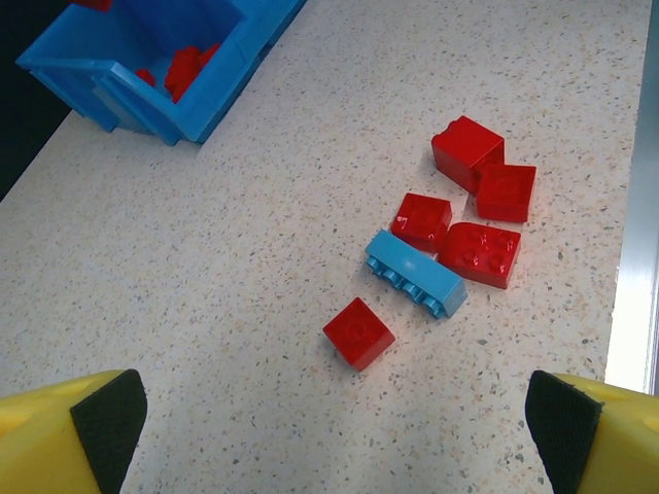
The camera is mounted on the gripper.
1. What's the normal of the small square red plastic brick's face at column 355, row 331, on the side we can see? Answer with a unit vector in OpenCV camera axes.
x=-0.33, y=-0.44, z=-0.84
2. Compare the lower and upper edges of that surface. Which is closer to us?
the lower edge
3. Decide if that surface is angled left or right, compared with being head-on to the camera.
left
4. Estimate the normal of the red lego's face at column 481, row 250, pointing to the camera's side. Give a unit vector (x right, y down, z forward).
x=-0.36, y=-0.43, z=-0.83
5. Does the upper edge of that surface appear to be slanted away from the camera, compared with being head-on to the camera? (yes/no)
yes
